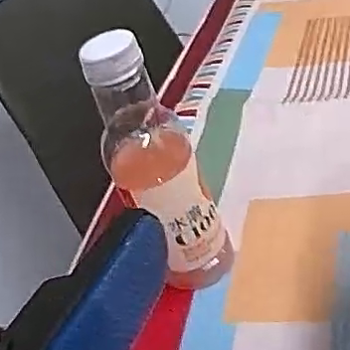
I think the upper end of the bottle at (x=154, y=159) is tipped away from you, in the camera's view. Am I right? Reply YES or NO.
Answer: NO
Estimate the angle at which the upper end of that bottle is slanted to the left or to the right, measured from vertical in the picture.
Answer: left by 25°
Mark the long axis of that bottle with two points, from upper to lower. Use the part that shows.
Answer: (x=101, y=33) and (x=217, y=281)
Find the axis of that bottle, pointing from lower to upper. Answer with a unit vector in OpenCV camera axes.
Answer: (-0.37, -0.80, -0.46)
